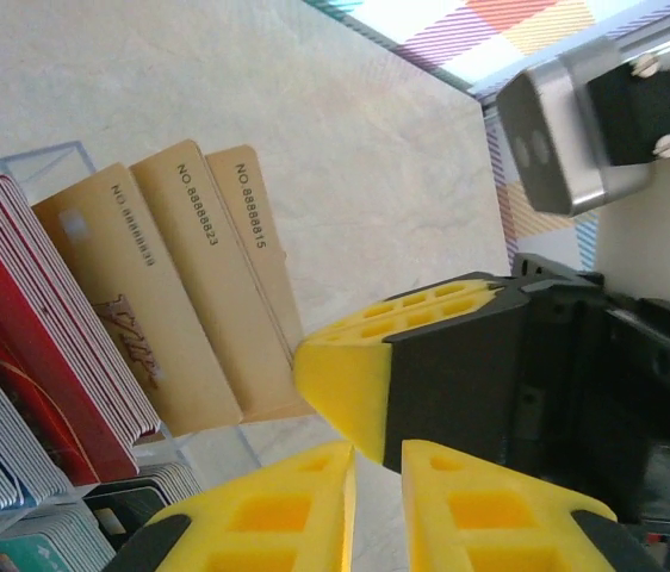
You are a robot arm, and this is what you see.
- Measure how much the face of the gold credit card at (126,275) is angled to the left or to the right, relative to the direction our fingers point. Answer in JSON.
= {"direction": "left", "degrees": 6}
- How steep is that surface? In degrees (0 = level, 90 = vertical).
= 62 degrees.
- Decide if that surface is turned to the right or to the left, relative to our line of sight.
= Left.
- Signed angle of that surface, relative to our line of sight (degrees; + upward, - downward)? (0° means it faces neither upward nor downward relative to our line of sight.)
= -14
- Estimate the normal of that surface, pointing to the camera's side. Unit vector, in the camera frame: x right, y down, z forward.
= [-0.19, 0.22, -0.96]
